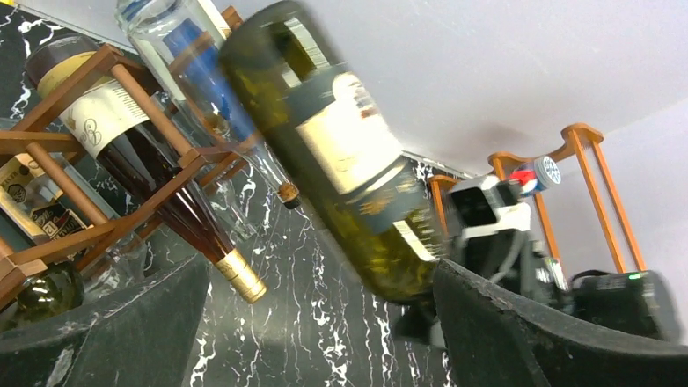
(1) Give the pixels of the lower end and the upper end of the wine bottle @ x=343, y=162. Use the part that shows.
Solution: x=425, y=300 and x=255, y=14
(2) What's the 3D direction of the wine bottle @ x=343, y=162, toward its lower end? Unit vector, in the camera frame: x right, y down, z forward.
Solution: (0.51, 0.84, 0.16)
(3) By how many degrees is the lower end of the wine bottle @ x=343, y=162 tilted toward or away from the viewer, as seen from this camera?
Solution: 6 degrees away.
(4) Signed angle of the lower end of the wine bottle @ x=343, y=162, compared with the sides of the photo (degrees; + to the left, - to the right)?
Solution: -31
